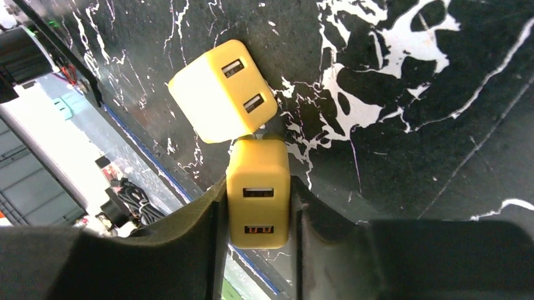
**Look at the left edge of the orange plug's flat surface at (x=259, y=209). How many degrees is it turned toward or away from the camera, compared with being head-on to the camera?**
2 degrees away

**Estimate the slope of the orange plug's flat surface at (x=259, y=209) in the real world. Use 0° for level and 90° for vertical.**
48 degrees

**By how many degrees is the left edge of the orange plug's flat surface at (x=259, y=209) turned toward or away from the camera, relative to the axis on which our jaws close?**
0 degrees

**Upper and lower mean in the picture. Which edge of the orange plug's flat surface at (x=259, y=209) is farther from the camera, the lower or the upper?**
lower

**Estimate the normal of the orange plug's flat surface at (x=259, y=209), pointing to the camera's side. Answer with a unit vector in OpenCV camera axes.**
x=0.00, y=0.34, z=-0.94

